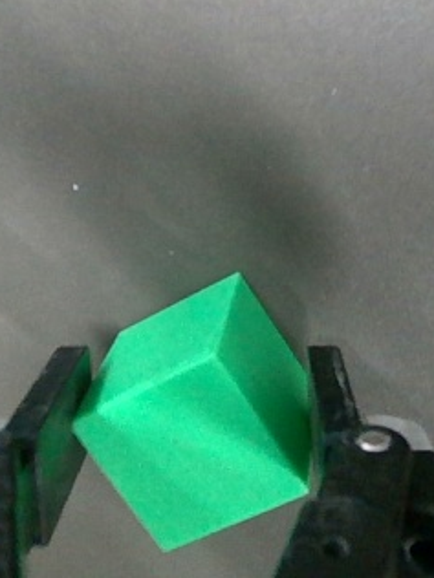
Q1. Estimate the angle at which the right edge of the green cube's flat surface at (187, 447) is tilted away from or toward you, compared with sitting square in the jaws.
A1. toward me by 9 degrees

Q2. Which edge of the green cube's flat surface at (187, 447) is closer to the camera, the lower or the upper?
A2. the upper edge

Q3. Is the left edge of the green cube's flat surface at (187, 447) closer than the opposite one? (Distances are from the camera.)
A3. no

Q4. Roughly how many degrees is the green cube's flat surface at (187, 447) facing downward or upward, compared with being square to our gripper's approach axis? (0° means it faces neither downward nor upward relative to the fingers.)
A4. downward by 9 degrees

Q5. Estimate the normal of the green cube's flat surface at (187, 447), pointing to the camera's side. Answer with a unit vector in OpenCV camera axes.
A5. x=-0.20, y=0.42, z=-0.88

